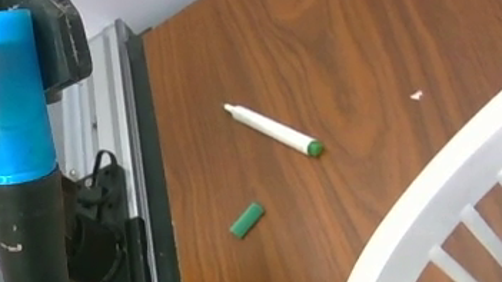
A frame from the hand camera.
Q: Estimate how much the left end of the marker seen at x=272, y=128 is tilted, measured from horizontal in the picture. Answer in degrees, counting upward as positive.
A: 25
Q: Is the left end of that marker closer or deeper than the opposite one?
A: deeper
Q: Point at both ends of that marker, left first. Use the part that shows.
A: x=223, y=105 and x=322, y=152
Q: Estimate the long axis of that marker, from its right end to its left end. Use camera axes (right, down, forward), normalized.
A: (-0.69, -0.38, 0.61)
